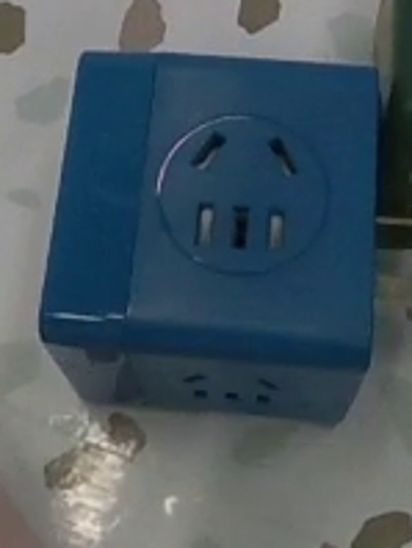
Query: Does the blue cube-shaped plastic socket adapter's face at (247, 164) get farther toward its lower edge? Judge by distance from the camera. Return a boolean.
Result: false
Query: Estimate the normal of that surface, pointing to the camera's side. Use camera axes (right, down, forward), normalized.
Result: [-0.02, -0.25, -0.97]
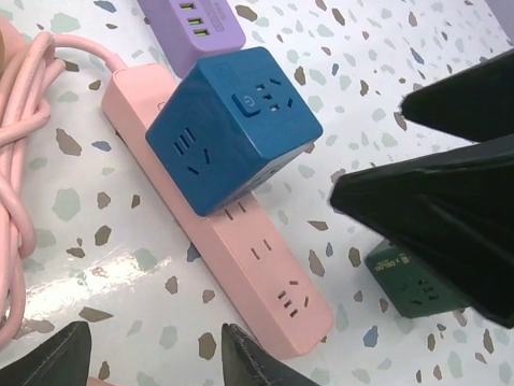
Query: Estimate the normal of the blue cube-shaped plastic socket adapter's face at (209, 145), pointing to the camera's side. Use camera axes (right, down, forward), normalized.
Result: [-0.52, 0.35, -0.78]
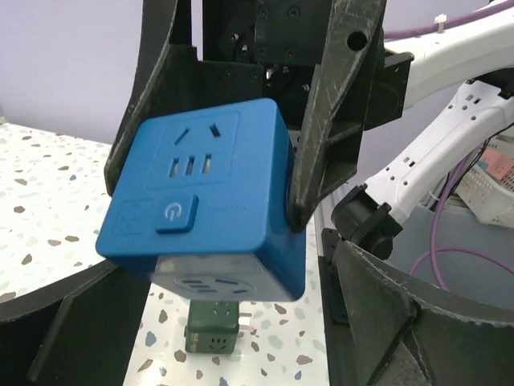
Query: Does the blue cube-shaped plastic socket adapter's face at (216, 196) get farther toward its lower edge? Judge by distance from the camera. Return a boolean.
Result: false
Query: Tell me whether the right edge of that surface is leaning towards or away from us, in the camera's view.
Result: towards
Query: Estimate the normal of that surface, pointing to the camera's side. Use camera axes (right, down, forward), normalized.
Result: [-0.30, -0.51, -0.80]
